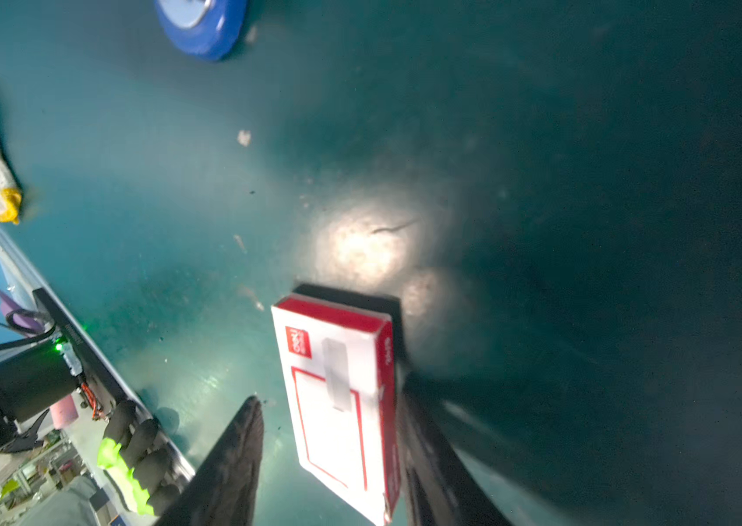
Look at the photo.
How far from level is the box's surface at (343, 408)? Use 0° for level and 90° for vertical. 2 deg
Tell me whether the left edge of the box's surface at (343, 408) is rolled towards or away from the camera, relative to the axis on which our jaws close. away
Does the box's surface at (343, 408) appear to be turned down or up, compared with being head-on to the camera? down
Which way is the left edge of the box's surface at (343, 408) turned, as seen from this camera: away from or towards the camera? away
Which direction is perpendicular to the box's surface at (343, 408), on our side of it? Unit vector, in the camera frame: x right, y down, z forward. [-0.40, 0.33, -0.85]
